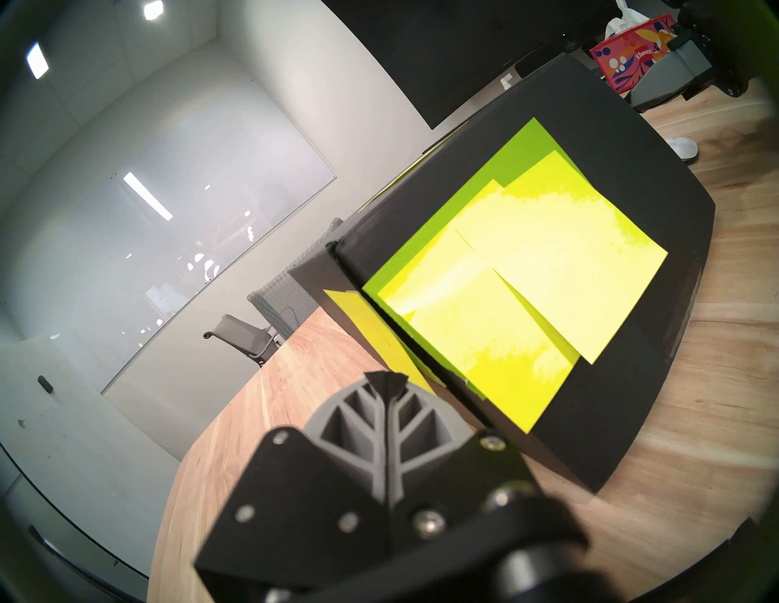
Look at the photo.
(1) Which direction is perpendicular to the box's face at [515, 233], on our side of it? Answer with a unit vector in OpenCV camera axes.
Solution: (0.11, -0.15, -0.98)
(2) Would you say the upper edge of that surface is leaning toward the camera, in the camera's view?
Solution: Nope.
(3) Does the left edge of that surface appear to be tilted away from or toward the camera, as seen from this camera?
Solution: Toward.
